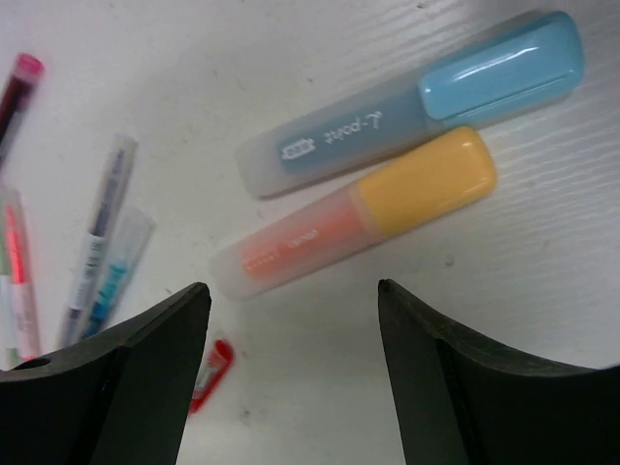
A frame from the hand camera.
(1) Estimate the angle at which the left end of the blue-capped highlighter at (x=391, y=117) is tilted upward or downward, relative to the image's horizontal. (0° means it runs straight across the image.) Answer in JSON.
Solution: {"direction": "down", "degrees": 21}
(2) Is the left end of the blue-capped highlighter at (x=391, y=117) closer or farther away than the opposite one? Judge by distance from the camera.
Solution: Farther away.
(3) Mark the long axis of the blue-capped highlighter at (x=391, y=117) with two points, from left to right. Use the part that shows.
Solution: (x=241, y=174) and (x=581, y=46)
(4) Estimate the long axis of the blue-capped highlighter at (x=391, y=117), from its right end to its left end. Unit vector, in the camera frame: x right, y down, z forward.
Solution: [-0.87, 0.24, 0.43]
